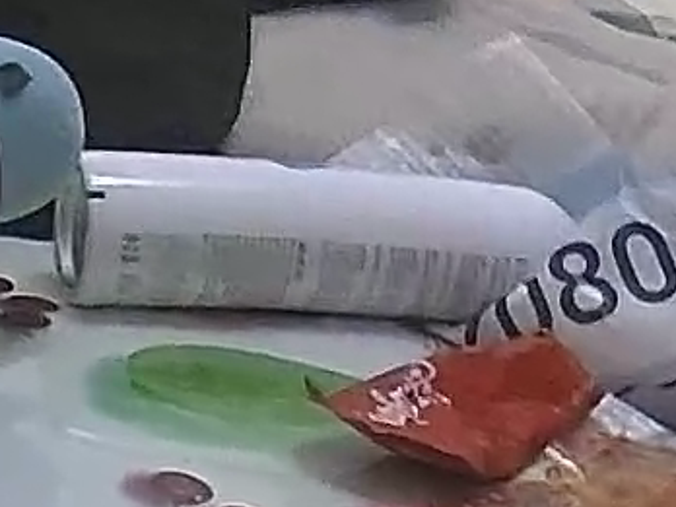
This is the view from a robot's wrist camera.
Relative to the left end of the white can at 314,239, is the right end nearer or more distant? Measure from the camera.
More distant

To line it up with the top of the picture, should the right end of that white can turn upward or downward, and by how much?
Turn it up by 4°

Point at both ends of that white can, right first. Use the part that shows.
571,264 and 56,230

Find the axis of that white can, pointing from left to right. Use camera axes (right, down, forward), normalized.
x=0.93, y=0.04, z=0.37

